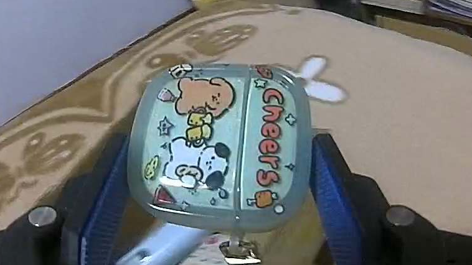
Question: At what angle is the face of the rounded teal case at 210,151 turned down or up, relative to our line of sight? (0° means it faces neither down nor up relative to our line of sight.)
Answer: up by 12°

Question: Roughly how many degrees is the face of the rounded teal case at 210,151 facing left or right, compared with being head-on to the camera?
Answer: left by 10°

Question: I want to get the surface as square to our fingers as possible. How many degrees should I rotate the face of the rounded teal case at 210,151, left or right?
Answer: turn it right by 12°

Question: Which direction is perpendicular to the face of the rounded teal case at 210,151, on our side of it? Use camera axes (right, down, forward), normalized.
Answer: (-0.11, -0.25, -0.96)

